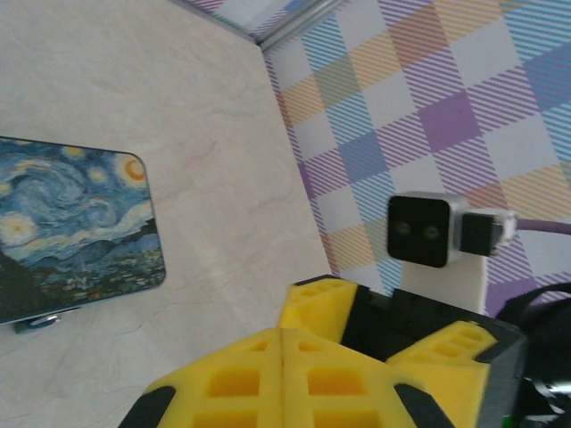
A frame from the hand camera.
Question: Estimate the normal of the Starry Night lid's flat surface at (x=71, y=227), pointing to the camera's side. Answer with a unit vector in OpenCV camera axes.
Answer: [0.80, -0.28, -0.53]

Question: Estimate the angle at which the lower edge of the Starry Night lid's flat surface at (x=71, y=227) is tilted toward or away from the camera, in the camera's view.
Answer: toward by 16 deg

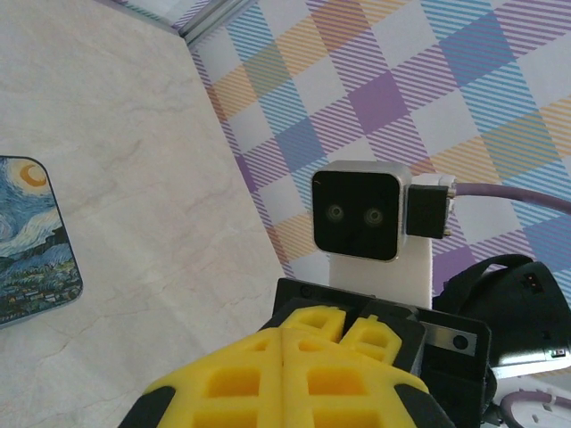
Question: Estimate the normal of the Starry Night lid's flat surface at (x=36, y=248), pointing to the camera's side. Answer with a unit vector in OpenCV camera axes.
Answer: [0.83, -0.36, -0.43]

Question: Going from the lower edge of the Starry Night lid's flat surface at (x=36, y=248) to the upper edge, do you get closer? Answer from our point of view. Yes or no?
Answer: no

